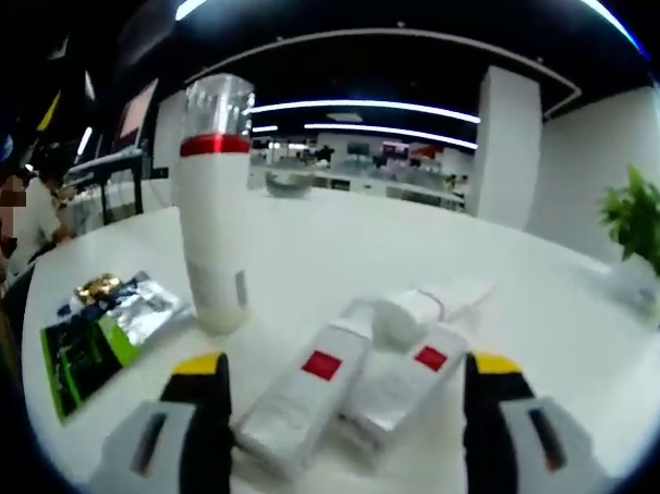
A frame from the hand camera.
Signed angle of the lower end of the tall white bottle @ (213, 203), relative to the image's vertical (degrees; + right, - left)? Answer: 0
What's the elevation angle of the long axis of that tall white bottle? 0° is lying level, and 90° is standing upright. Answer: 85°.
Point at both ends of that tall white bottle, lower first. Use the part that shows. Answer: (228, 333) and (228, 74)
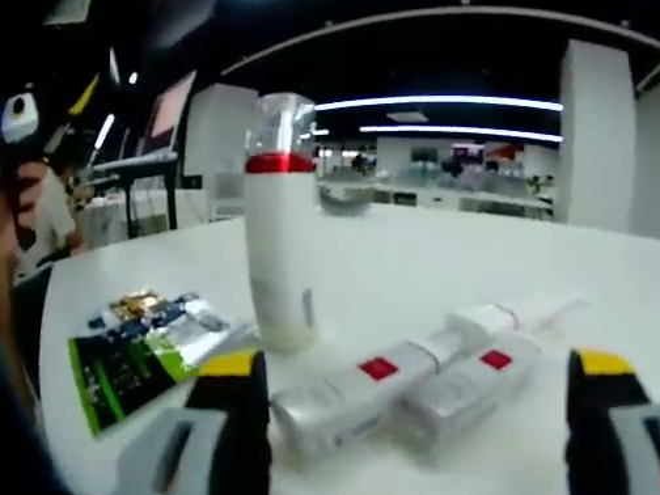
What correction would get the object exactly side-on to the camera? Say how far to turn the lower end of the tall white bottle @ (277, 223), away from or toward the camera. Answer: Turn it 7° toward the camera.
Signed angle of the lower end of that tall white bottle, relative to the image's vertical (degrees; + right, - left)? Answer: 1
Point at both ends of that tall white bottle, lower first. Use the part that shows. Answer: (289, 352) and (287, 94)
